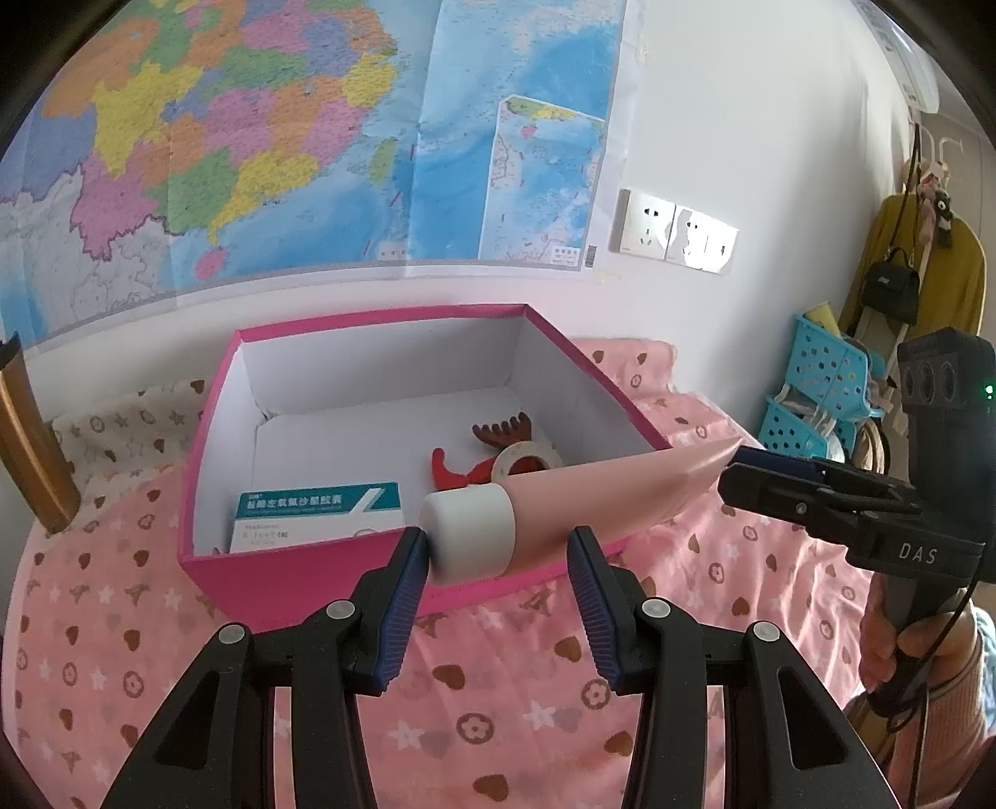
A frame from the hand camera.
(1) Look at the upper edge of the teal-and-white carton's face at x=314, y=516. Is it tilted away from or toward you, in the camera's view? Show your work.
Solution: Normal (right, down, forward): [0.15, -0.82, -0.55]
Result: Away.
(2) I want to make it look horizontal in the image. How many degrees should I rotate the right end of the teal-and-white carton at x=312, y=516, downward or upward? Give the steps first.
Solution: Ends: right x=401, y=504; left x=225, y=525
Result: Turn it 7° down.
